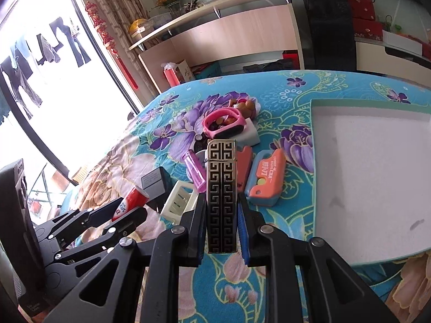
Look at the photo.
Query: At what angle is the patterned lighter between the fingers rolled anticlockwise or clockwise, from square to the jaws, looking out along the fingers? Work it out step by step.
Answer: Ends: upper (x=221, y=139); lower (x=221, y=253)
Axis, lower to upper (right, down, forward): x=0.00, y=-0.98, z=0.22
Fingers: x=0.02, y=-0.30, z=0.95
Result: 1° anticlockwise
